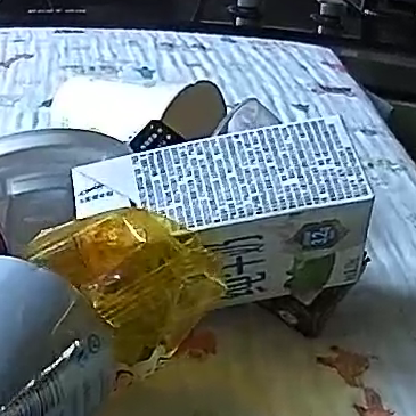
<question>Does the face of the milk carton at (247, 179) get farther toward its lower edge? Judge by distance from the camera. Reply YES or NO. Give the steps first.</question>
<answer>Normal (right, down, forward): [-0.11, -0.56, -0.82]
Result: NO</answer>
